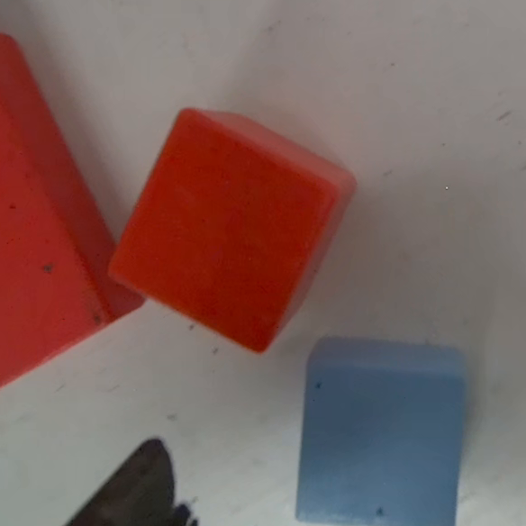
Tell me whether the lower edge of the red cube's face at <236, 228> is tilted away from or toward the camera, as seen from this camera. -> Away from the camera.
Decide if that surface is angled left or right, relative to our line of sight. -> Left.
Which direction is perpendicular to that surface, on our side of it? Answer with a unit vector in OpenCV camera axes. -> (-0.20, 0.25, -0.95)
